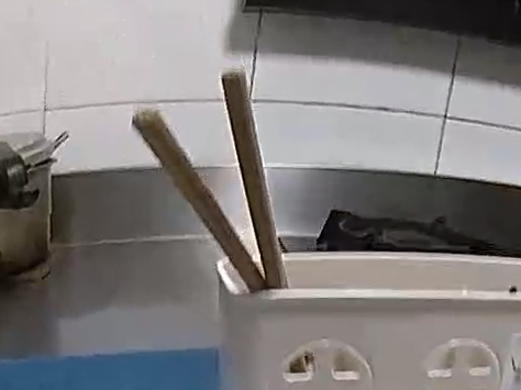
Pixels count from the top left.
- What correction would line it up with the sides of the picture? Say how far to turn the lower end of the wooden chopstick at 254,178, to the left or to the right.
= Turn it 12 degrees left
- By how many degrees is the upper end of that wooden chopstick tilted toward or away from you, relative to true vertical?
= 23 degrees toward
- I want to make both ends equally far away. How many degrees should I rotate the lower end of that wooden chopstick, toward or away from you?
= Turn it 31 degrees toward me
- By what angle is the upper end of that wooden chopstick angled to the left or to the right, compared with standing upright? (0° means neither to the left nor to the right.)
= 15 degrees left
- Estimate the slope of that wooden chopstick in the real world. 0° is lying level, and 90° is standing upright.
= 64 degrees
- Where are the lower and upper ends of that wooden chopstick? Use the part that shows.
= 278,288 and 231,70
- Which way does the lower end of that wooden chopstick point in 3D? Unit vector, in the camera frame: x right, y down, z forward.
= [0.19, 0.83, 0.53]
